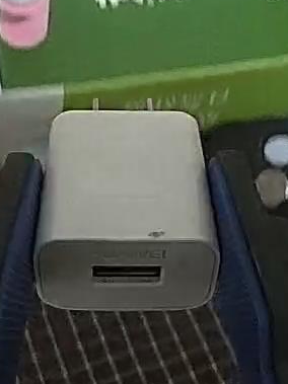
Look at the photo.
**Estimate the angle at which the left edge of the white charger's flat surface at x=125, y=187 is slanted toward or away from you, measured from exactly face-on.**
0 degrees.

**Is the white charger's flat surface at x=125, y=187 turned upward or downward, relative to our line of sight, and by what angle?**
40 degrees up.

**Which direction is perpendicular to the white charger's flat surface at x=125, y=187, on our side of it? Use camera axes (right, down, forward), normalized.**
(0.02, -0.63, -0.77)

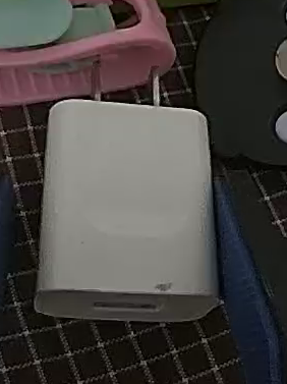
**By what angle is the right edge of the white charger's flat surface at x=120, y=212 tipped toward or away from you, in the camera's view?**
6 degrees away.

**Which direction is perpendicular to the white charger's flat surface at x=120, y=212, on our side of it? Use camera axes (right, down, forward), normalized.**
(0.13, -0.39, -0.91)

